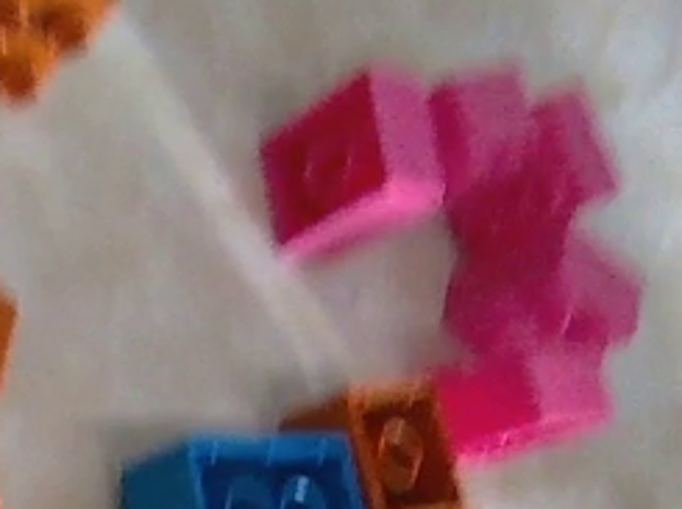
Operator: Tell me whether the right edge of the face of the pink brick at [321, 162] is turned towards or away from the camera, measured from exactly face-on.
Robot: towards
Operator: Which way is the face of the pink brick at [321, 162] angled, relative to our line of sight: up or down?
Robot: up
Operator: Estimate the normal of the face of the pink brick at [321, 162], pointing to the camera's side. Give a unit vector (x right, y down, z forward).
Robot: (-0.62, -0.13, -0.78)
